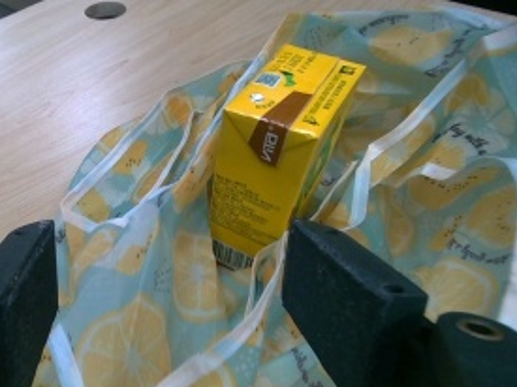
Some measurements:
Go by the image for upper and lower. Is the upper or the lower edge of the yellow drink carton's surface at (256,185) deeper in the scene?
Lower.
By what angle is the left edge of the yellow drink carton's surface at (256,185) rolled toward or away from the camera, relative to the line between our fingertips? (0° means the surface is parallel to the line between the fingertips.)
35° away.
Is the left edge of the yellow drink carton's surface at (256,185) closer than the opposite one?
No.
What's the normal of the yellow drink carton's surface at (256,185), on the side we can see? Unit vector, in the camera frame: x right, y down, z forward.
[-0.39, 0.59, -0.71]
